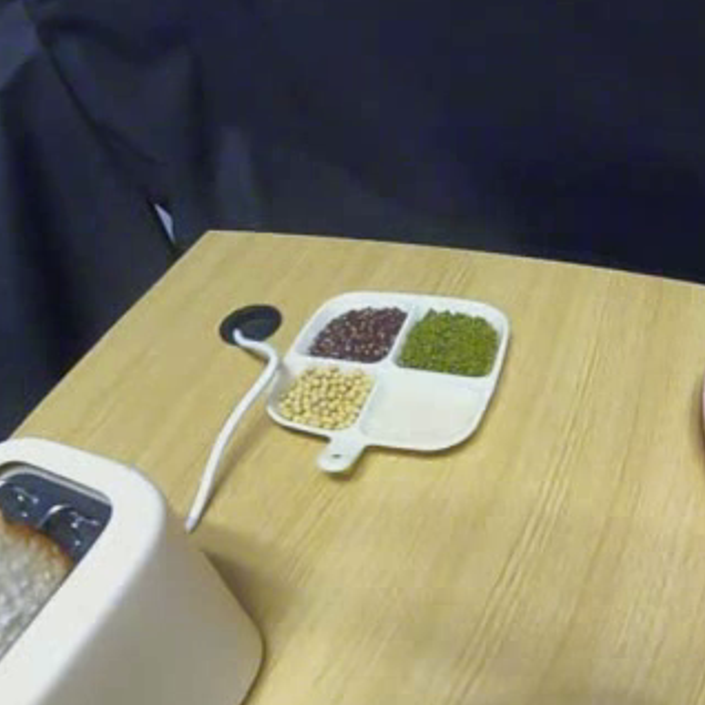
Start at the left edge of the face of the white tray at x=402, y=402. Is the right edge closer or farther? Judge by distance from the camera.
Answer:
closer
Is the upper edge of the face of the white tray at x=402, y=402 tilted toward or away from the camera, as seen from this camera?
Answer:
away
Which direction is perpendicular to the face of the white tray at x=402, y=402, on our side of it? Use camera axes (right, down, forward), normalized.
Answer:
(-0.23, -0.73, -0.65)
